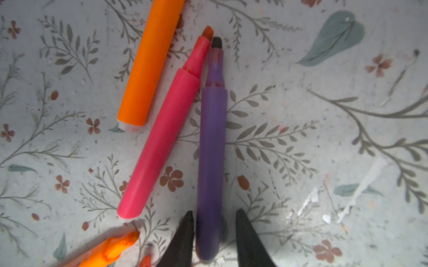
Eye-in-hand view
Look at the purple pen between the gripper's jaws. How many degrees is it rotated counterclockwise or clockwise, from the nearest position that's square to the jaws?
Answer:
3° clockwise
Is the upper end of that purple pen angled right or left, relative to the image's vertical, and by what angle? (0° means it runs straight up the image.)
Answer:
2° right
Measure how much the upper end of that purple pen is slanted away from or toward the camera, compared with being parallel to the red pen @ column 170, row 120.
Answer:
4° away from the camera
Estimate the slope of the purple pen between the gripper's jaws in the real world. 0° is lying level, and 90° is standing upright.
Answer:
2°
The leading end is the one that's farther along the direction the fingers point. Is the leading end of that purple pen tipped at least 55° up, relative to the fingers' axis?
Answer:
yes
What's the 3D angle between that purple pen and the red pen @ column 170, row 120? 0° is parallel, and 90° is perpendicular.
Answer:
25°
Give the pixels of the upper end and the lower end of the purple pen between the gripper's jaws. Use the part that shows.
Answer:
column 216, row 36 and column 207, row 262
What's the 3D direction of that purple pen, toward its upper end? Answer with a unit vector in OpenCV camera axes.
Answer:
x=0.04, y=-1.00, z=-0.06
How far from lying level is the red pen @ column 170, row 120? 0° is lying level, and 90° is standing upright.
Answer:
1°
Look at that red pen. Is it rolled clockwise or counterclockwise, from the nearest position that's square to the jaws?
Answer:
clockwise
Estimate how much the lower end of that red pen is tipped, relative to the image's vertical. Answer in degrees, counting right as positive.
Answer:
-24
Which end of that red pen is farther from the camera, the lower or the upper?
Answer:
the lower end
